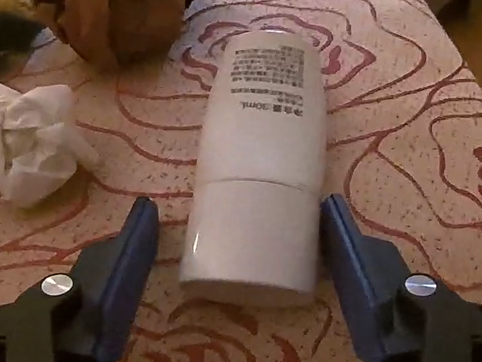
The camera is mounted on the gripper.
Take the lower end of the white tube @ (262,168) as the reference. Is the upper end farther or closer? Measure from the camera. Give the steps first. Ends: upper (272,29); lower (250,305)
Axis, lower to upper (right, down, forward): (0.10, -0.85, 0.52)
Result: farther
